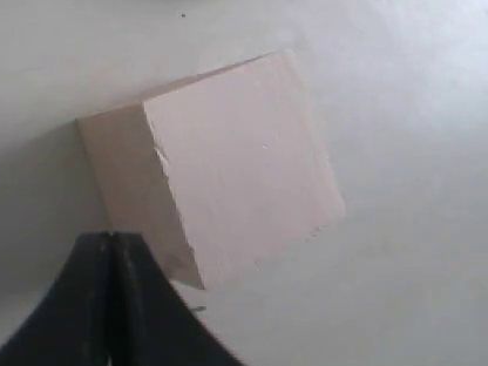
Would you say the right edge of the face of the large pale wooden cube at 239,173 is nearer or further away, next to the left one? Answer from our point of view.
further away
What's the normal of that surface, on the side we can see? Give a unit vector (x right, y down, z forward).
[0.57, 0.01, -0.82]
